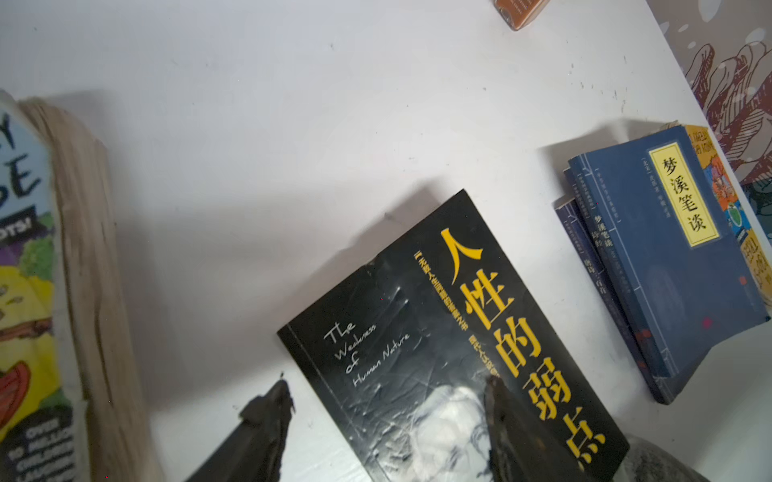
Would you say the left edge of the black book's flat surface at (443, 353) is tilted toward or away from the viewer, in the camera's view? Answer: Toward the viewer
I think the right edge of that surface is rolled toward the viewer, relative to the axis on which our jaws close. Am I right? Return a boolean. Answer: False
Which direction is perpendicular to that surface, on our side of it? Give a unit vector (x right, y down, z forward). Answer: x=0.23, y=-0.12, z=-0.97
